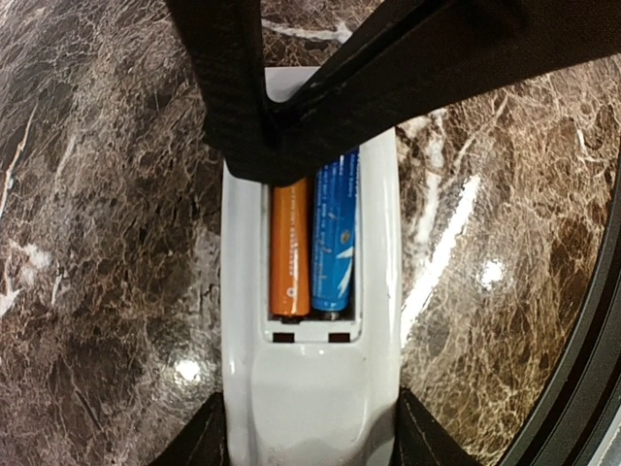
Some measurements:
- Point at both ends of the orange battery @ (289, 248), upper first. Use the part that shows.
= (291, 179) and (289, 317)
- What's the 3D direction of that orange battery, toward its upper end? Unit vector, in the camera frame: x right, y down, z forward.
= [0.01, -0.99, 0.13]
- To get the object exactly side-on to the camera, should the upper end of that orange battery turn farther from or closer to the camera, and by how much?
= turn it closer to the camera by 5°
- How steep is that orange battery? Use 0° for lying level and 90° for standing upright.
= 1°
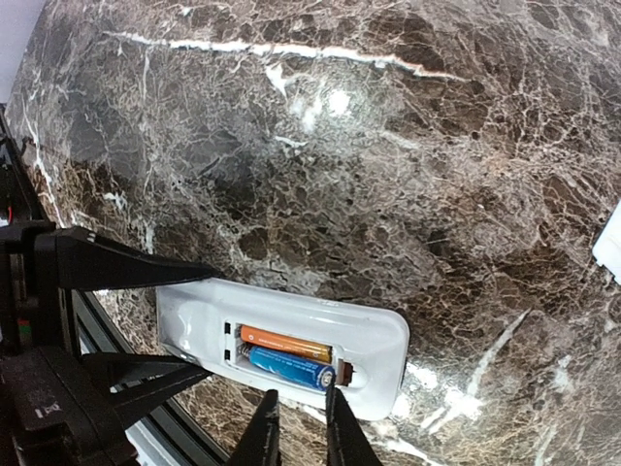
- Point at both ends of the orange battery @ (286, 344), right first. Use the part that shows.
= (332, 355) and (239, 331)
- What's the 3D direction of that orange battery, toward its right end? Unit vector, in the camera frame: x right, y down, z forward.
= [0.93, 0.10, -0.36]
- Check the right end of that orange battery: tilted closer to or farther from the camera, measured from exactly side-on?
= closer to the camera
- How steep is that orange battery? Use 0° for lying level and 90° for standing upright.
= 1°
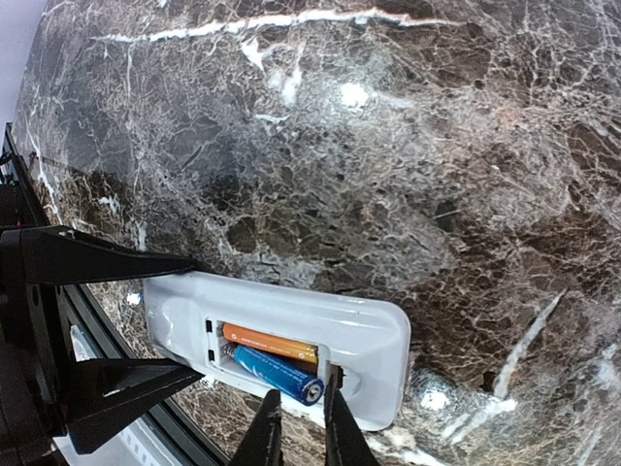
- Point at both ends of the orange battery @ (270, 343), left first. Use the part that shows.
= (222, 330) and (319, 356)
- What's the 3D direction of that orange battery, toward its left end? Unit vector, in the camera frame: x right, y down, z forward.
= [-0.88, -0.05, 0.46]
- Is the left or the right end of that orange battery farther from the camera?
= the left end
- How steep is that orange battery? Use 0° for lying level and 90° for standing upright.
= 0°
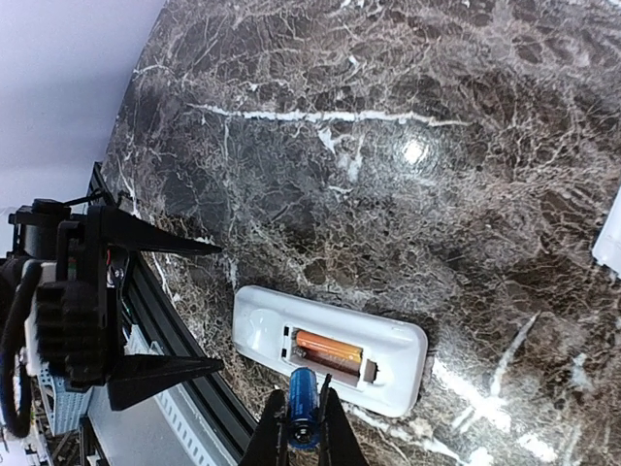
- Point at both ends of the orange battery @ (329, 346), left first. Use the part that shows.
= (295, 336) and (363, 356)
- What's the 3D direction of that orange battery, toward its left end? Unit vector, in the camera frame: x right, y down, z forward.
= [-0.79, -0.05, 0.61]
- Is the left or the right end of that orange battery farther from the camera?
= the left end
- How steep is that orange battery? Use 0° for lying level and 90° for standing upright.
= 0°
